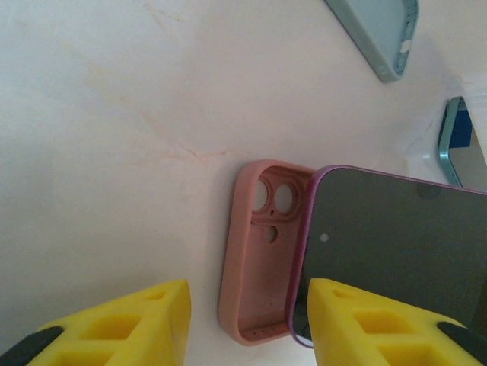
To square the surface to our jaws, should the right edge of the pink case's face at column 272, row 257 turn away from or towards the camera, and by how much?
Turn it 40° towards the camera.
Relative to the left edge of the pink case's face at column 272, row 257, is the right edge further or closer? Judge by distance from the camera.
Further.
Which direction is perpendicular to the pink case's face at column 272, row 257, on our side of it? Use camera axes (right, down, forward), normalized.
(0.63, 0.02, -0.77)
